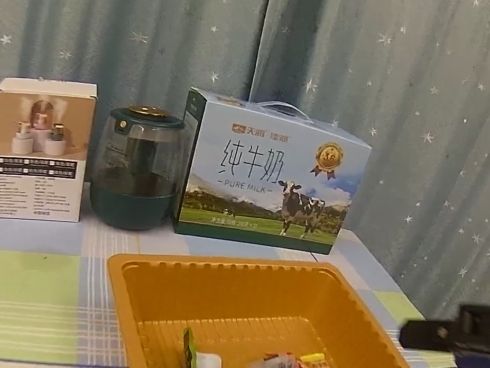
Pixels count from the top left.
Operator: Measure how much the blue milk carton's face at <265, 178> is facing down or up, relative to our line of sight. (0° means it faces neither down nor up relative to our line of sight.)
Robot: Down by 21°
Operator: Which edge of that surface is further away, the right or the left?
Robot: Right
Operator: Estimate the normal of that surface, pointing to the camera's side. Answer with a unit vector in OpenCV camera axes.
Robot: [0.29, 0.34, -0.89]
